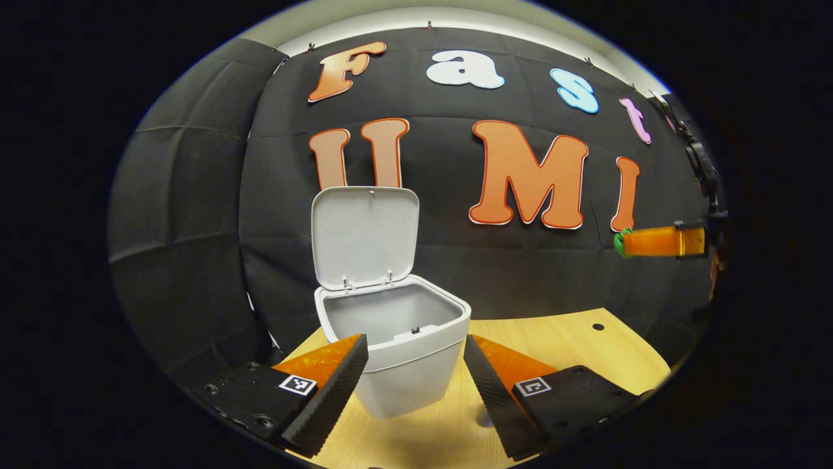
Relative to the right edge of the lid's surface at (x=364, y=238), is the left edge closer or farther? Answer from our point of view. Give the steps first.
Normal (right, down, forward): x=0.56, y=0.26, z=-0.79
Result: Closer

